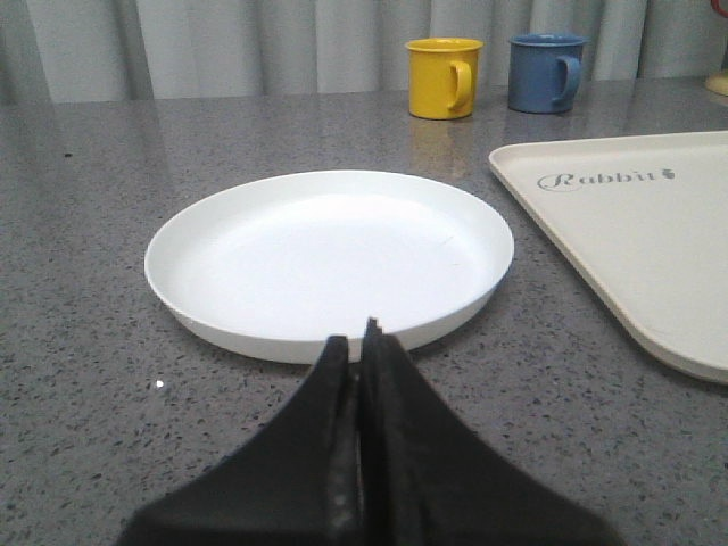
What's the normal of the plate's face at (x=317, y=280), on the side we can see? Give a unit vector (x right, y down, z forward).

[-0.02, -0.86, -0.50]

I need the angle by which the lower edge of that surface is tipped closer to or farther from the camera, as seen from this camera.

59 deg closer.

